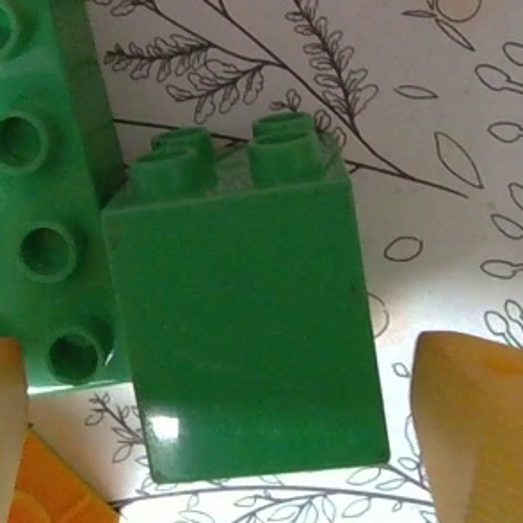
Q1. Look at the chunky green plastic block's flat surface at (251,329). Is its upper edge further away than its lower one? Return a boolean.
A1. false

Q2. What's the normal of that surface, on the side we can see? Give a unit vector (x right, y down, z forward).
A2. x=-0.06, y=0.37, z=-0.93

